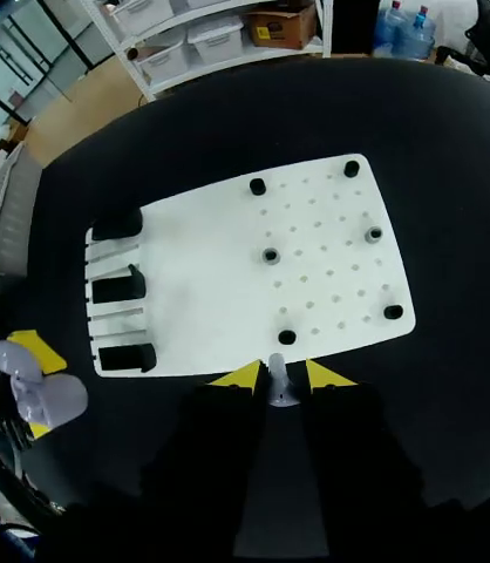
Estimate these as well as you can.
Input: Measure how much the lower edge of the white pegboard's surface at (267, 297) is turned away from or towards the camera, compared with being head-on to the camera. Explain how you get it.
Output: Normal (right, down, forward): x=-0.23, y=-0.12, z=-0.97
Result: 4 degrees towards
